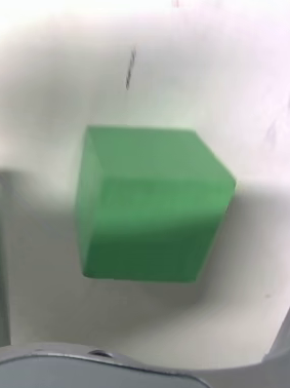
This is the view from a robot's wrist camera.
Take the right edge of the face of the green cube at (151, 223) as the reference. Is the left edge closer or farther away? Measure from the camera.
closer
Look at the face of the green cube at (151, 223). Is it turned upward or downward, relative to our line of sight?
down
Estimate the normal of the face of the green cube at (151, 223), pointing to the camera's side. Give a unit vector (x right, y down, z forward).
[0.24, 0.46, -0.86]
